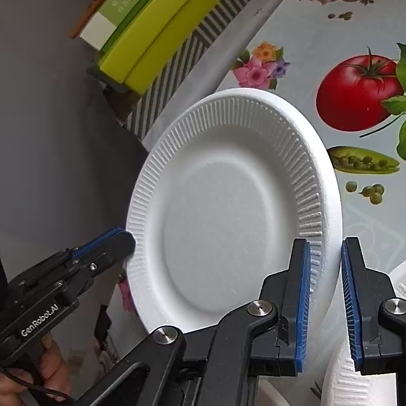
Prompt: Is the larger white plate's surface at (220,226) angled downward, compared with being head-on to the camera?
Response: no

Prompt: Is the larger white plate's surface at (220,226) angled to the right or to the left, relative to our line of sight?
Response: to the left

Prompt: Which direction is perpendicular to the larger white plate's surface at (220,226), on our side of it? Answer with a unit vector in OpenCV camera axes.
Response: [-0.73, -0.21, -0.65]

